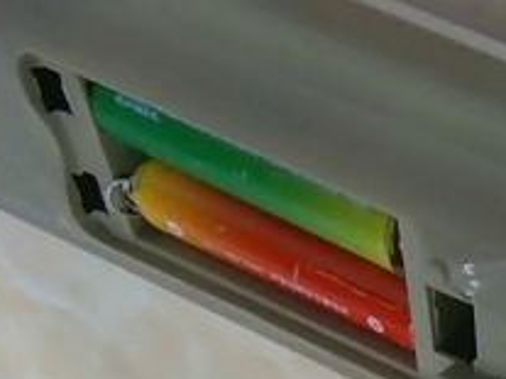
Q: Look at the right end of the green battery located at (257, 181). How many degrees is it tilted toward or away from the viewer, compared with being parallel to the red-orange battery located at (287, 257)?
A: 1° toward
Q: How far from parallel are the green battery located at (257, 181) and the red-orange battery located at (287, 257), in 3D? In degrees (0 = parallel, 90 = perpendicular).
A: 1°
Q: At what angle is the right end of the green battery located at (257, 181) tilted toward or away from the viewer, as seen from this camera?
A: 44° toward
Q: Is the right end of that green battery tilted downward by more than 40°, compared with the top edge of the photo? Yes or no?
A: no
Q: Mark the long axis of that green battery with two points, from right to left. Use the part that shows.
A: (404, 250) and (86, 101)
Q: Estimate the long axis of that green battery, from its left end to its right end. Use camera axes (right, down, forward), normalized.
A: (0.67, 0.29, -0.68)
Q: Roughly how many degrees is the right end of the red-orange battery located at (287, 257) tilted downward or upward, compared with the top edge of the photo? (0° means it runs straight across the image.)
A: 26° down
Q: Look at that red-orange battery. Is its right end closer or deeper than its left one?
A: closer
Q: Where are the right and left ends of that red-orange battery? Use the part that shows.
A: (424, 323) and (131, 181)
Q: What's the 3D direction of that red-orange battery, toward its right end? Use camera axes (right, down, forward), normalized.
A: (0.68, 0.30, -0.67)
